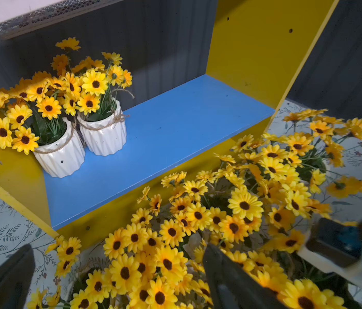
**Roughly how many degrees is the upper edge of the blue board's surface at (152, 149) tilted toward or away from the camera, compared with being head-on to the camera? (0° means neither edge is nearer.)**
41 degrees away

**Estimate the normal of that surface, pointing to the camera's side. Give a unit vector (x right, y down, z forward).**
[0.09, -0.64, -0.76]

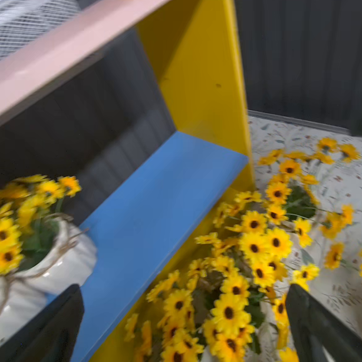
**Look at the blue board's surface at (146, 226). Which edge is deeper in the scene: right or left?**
Left

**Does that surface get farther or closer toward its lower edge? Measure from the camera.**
Closer

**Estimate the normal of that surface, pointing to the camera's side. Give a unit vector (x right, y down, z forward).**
[-0.31, -0.62, -0.72]

